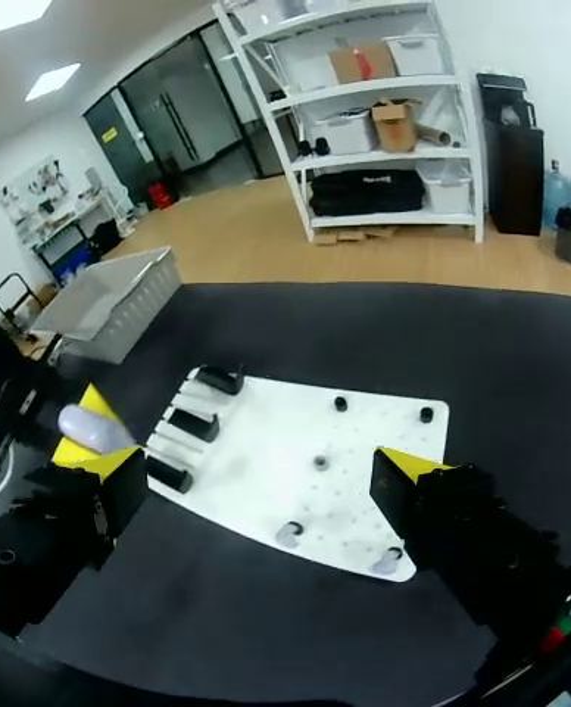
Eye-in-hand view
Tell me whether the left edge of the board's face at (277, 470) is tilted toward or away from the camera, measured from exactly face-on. Away.
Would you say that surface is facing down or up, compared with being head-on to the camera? Up.
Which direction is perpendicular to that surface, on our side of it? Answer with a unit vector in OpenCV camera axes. (-0.29, -0.65, -0.70)
